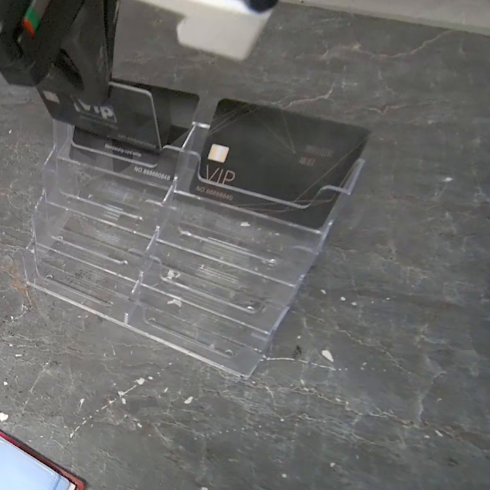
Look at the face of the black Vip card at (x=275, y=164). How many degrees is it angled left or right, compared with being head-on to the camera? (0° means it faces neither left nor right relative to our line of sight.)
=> left by 3 degrees
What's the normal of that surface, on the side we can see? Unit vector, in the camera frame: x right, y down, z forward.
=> x=-0.10, y=0.18, z=-0.98
